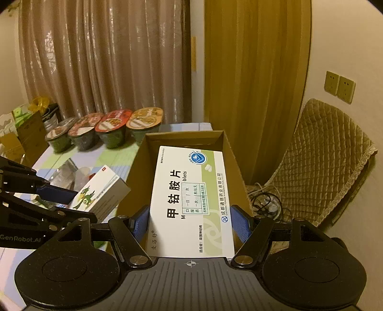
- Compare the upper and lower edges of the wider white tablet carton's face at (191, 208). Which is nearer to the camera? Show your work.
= Normal (right, down, forward): x=0.09, y=-0.68, z=-0.73
Result: Lower
